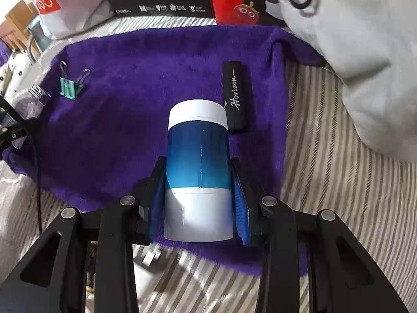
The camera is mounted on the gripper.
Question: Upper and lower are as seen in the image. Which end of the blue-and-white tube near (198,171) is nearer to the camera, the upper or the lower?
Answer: lower

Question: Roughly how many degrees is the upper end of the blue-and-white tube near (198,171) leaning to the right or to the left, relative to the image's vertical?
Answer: 0°

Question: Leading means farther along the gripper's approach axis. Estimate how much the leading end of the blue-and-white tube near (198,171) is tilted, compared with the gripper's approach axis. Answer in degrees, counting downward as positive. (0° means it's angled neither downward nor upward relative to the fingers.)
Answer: -45

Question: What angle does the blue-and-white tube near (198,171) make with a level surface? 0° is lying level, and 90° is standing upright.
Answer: 0°

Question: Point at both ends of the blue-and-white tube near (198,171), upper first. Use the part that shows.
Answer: (198,99) and (198,243)

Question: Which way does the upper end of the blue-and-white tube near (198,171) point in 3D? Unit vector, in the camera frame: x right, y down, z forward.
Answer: (-0.02, -0.95, 0.30)

